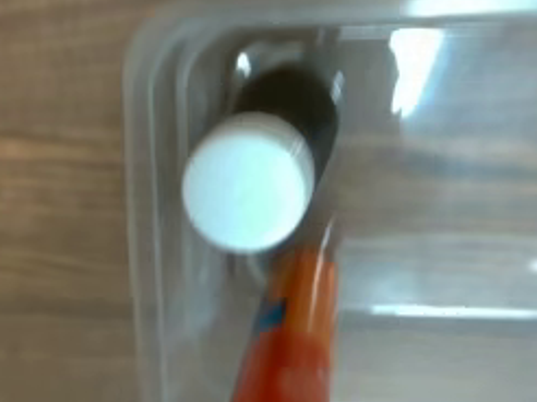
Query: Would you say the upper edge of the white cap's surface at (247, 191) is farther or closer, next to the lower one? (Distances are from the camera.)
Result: closer
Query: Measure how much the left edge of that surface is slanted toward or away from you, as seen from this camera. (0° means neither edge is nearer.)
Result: 8° away
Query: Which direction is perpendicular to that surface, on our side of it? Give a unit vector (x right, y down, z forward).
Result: (-0.10, 0.30, -0.95)
